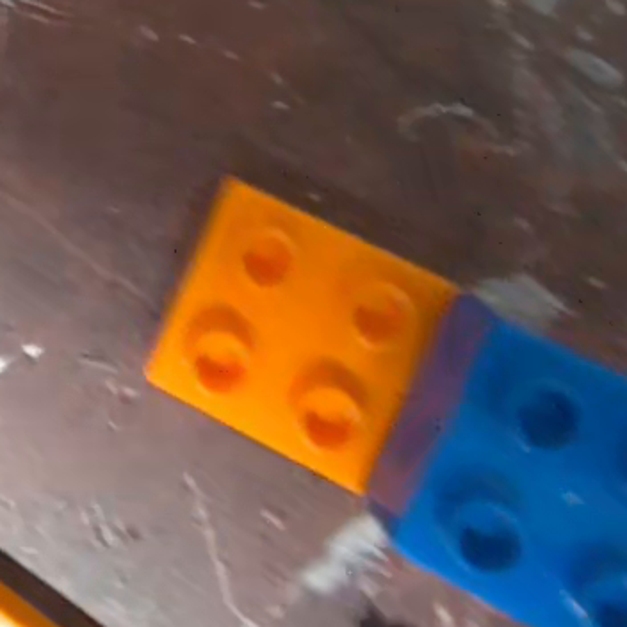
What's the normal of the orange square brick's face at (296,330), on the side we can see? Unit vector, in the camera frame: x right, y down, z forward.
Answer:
x=0.16, y=0.18, z=-0.97
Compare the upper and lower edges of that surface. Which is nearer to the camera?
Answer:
Upper.
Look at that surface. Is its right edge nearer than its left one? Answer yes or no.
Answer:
No.
